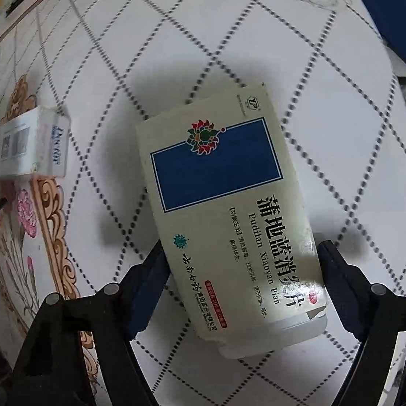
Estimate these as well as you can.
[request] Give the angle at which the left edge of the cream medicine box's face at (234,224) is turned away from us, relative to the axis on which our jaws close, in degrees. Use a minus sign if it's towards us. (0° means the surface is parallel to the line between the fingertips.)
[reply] 2
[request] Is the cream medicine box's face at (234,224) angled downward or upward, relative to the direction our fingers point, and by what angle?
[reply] Up by 18 deg.
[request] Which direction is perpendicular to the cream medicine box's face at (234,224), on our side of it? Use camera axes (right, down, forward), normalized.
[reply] [-0.20, 0.02, -0.98]
